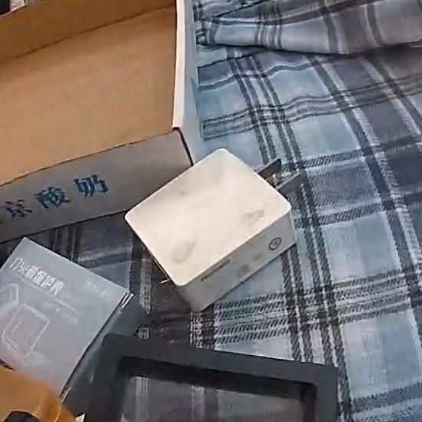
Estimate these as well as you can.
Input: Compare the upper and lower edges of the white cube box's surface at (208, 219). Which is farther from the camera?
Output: Upper
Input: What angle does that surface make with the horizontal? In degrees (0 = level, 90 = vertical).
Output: 1 degree
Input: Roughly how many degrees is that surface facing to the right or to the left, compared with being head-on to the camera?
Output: Left by 18 degrees
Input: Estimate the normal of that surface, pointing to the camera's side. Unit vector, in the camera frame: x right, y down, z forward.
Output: x=-0.25, y=-0.60, z=-0.76
